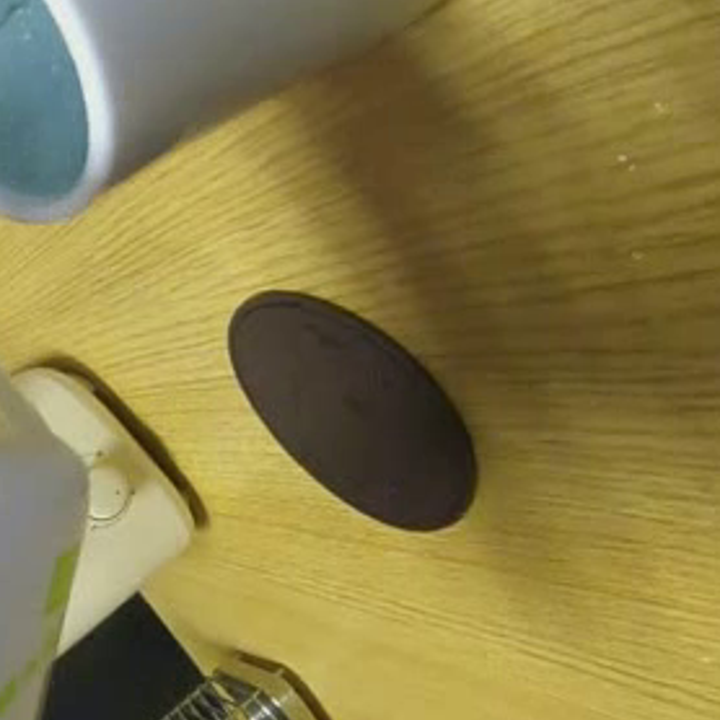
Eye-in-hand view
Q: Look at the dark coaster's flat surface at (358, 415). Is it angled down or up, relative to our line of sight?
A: down
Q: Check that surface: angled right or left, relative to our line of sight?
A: left
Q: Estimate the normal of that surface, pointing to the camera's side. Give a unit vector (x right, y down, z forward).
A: (-0.50, 0.58, -0.65)
